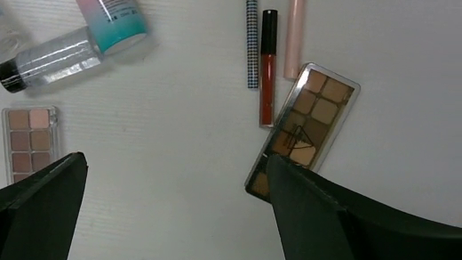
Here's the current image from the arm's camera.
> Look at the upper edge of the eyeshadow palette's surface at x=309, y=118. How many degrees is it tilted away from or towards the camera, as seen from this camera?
6 degrees towards.
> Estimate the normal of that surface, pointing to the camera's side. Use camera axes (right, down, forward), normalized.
x=0.06, y=0.13, z=-0.99
